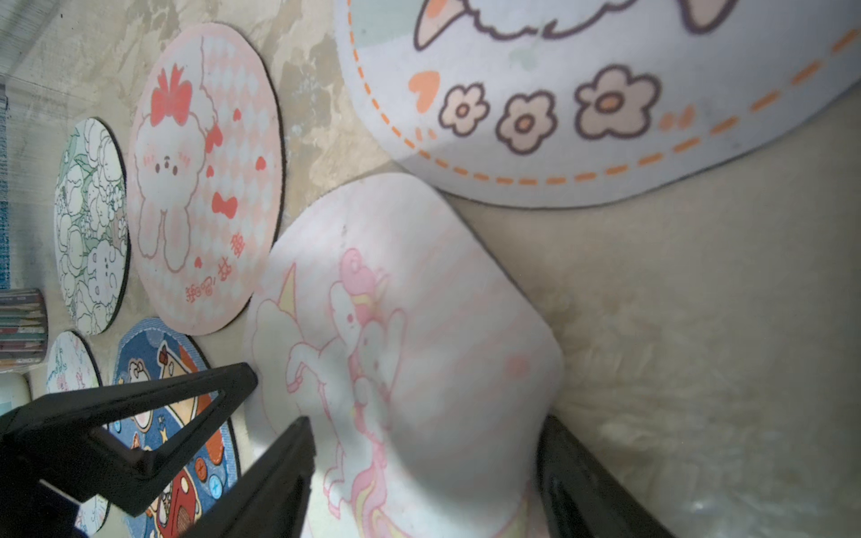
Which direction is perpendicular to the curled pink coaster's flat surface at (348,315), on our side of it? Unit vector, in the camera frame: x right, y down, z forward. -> (-0.55, -0.02, -0.84)
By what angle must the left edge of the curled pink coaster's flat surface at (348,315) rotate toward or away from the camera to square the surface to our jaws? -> Turn it 34 deg toward the camera.
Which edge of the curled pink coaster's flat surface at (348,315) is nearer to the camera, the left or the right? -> Right.
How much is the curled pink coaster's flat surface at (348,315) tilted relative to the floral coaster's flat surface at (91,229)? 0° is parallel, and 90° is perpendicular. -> 7 deg.
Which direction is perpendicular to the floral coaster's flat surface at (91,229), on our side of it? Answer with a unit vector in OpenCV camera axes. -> (-0.44, 0.02, -0.90)
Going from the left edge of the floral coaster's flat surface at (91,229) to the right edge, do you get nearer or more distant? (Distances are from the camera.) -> Nearer.
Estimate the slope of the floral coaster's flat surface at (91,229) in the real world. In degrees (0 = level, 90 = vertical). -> 0 deg.
